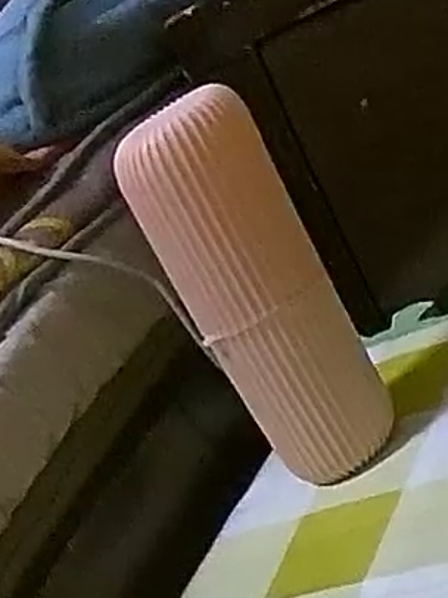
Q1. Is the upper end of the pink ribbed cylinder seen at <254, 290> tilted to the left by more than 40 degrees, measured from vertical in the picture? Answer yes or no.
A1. No

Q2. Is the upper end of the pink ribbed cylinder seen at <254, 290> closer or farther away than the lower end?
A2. Closer

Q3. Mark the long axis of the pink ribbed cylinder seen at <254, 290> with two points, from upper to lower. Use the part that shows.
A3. <160, 108> and <357, 471>

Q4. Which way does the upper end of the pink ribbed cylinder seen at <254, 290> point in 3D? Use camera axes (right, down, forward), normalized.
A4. [-0.51, -0.81, -0.31]

